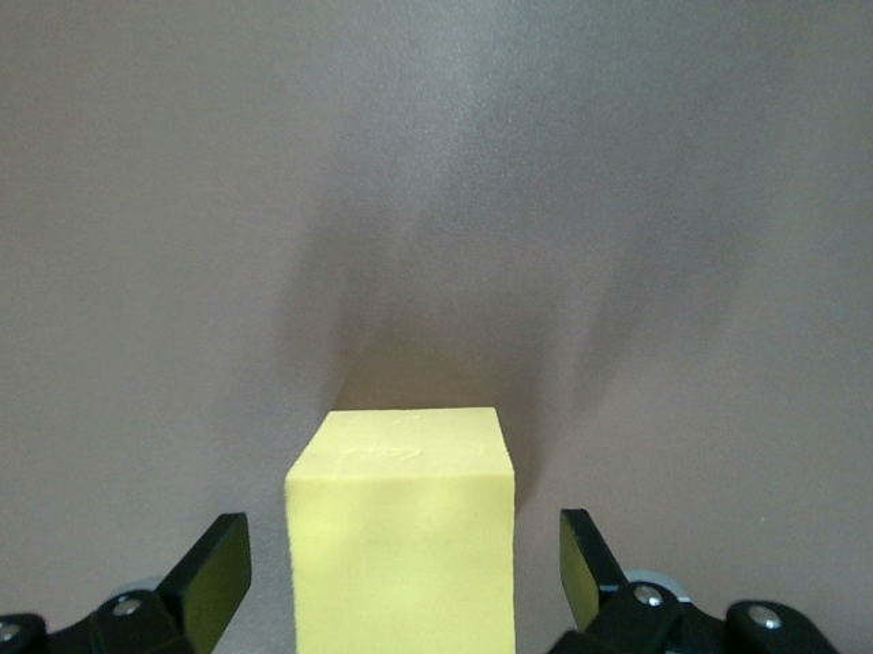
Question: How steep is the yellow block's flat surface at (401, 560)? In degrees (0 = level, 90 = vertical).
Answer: 2°

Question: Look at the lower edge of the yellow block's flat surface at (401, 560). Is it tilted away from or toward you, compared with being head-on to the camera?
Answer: away

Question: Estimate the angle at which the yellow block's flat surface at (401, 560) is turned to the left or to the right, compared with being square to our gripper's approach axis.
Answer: 2° right

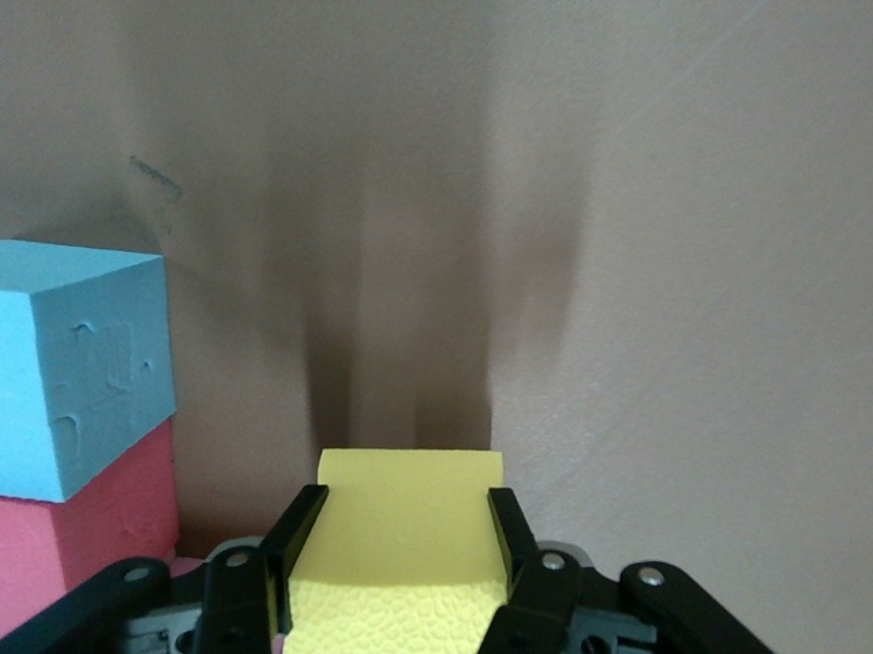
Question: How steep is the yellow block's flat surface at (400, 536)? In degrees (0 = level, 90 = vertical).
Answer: 84°

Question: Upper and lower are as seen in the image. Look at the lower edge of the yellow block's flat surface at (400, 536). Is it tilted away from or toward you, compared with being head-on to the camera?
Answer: toward

